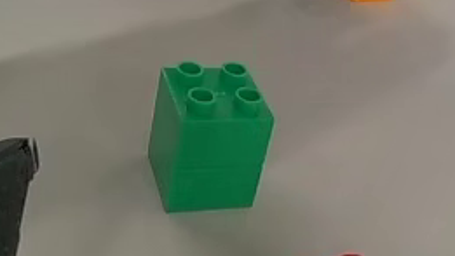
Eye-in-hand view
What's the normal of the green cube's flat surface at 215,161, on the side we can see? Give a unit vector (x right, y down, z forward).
x=0.27, y=0.58, z=-0.77
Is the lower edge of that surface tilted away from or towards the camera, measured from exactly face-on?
away
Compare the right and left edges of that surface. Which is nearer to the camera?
the left edge
